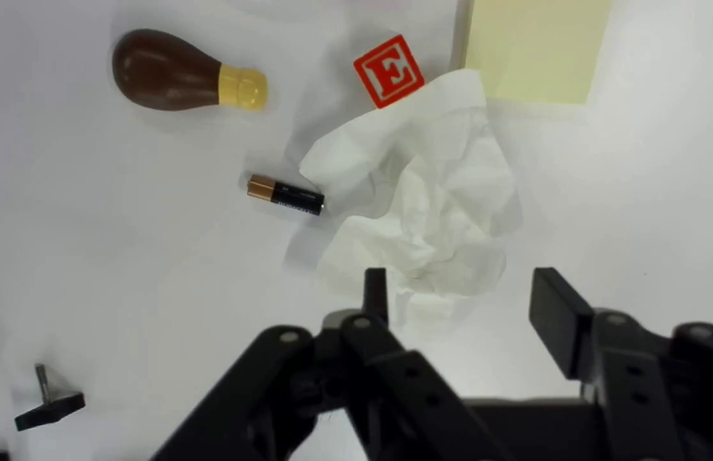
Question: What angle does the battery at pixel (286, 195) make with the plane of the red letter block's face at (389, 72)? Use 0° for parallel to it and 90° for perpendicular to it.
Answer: 0 degrees

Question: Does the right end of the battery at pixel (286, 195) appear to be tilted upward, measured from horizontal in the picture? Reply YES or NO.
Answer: NO

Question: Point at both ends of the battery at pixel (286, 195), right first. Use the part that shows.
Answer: (323, 206) and (247, 182)

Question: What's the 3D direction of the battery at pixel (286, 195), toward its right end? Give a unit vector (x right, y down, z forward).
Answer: (0.94, 0.29, 0.15)

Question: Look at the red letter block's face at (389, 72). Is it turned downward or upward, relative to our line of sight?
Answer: down

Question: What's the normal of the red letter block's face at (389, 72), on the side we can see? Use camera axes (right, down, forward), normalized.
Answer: (0.01, 0.45, -0.89)

